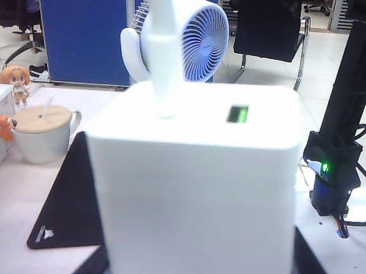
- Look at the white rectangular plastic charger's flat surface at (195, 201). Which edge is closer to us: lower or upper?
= The upper edge
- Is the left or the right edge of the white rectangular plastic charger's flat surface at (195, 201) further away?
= The left edge
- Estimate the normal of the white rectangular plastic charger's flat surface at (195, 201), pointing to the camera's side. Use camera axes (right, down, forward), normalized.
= x=-0.24, y=0.49, z=-0.84
